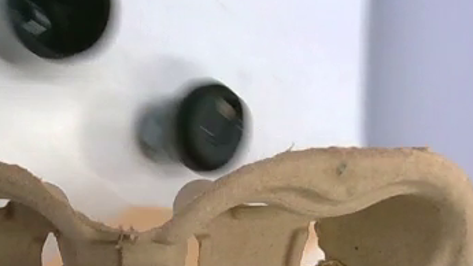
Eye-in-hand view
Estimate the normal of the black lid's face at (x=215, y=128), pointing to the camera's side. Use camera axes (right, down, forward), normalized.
(0.68, -0.06, -0.73)

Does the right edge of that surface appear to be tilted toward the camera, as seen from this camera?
no

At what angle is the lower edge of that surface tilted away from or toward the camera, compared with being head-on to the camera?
toward the camera by 5°

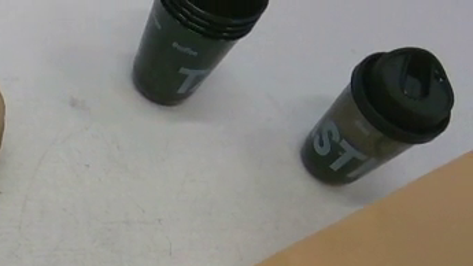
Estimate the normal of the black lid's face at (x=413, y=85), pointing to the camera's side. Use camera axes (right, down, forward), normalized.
(0.48, -0.60, -0.64)

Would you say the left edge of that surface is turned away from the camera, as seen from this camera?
no

